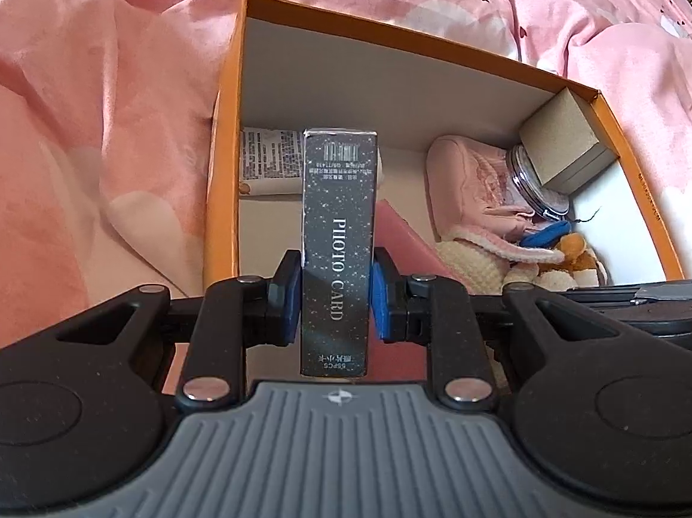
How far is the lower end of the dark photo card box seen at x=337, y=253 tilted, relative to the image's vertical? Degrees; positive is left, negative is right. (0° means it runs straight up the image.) 2
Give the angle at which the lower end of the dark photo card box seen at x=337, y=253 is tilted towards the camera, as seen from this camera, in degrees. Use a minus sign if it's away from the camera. -14
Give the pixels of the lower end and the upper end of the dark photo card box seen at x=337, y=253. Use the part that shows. x=332, y=378 and x=341, y=128
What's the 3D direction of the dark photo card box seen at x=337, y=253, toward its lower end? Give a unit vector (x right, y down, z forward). [-0.03, 0.97, 0.23]
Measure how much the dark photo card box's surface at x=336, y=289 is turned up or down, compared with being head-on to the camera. 16° down
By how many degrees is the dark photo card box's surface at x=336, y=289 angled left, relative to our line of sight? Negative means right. 0
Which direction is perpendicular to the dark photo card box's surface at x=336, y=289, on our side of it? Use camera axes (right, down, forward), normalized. [0.02, 0.22, -0.98]
